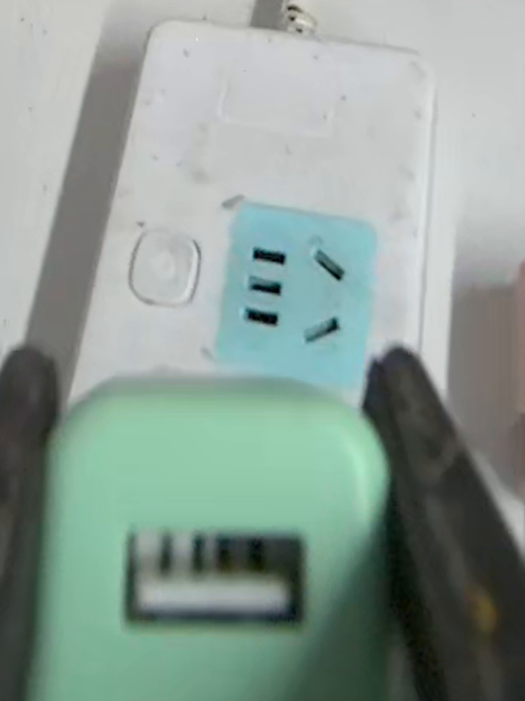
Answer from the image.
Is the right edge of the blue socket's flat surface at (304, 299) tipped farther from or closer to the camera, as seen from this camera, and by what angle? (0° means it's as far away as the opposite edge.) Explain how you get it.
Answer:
Normal (right, down, forward): [-0.07, -0.16, -0.98]
Result: closer by 2 degrees
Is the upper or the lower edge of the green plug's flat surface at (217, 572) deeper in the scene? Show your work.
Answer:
Normal (right, down, forward): [0.12, 0.20, -0.97]
Result: lower
